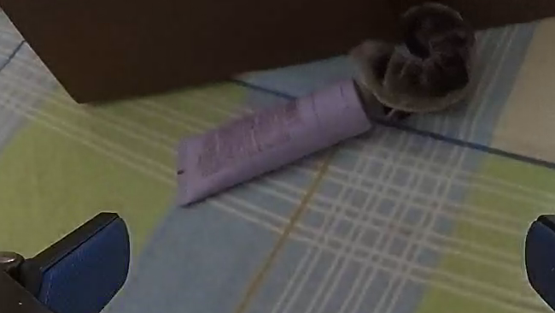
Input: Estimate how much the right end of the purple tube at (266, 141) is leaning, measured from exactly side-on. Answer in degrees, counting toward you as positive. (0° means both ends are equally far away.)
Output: 22
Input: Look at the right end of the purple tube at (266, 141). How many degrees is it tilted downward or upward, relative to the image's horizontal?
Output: Upward by 21°.
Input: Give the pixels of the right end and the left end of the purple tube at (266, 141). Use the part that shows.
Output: (363, 102) and (168, 179)
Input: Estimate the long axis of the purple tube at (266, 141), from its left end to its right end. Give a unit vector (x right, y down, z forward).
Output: [0.87, -0.33, -0.36]
